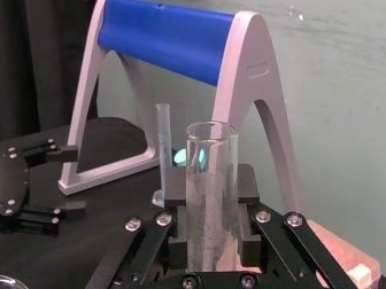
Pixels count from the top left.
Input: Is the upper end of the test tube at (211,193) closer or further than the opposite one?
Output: closer
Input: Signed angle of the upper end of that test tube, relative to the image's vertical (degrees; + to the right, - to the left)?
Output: 1
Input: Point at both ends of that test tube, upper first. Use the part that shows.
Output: (213,121) and (210,272)
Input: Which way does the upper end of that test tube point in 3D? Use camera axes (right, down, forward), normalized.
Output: (0.03, -0.99, -0.13)
